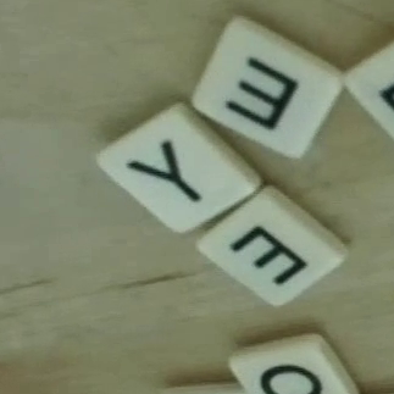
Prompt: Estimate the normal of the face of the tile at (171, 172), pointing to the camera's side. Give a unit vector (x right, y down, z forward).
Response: x=-0.42, y=0.52, z=-0.74

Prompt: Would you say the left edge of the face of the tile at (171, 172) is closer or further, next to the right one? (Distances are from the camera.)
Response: Further

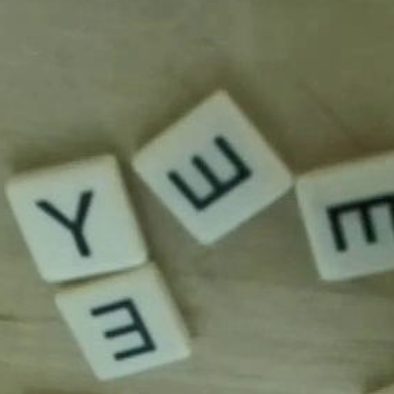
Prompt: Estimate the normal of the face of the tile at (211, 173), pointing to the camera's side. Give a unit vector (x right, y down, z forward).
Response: x=-0.13, y=0.41, z=-0.90

